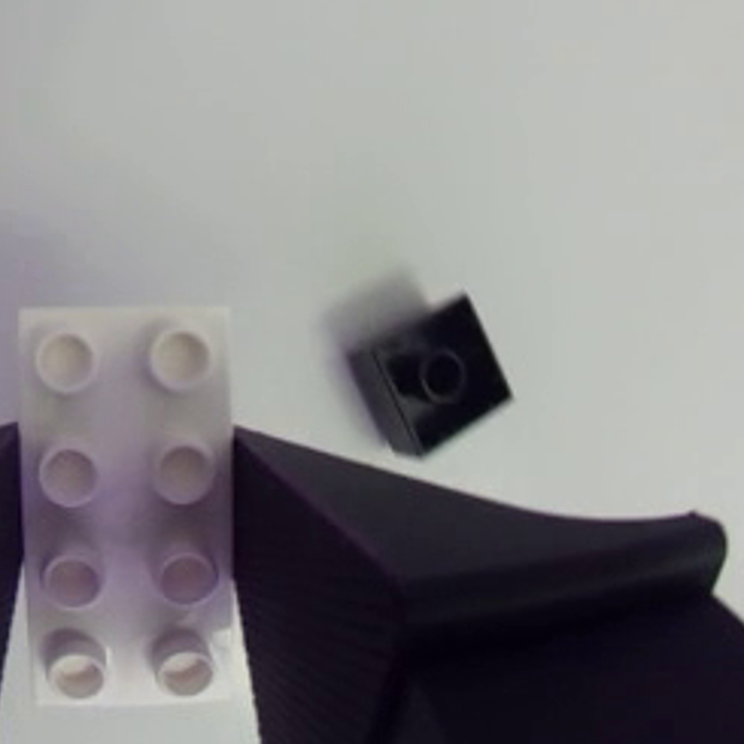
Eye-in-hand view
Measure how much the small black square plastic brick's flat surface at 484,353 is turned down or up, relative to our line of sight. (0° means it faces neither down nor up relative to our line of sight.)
Up by 2°
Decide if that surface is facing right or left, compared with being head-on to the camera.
Right
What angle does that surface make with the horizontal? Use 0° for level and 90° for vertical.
7°
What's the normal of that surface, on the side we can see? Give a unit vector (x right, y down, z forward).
[0.25, 0.00, -0.97]
